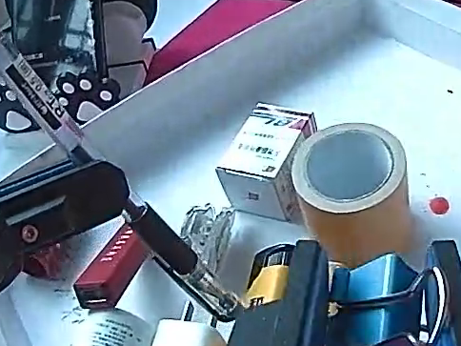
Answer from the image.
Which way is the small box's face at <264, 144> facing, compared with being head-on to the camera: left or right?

left

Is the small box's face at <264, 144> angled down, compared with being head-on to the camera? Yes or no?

no

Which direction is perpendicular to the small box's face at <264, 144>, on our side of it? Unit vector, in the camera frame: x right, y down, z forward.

(-0.27, -0.66, -0.70)

